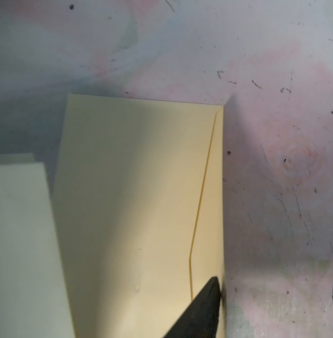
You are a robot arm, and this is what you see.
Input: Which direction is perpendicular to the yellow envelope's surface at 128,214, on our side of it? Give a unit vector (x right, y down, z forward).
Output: (-0.36, -0.19, -0.91)
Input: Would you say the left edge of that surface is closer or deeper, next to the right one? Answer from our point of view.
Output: deeper
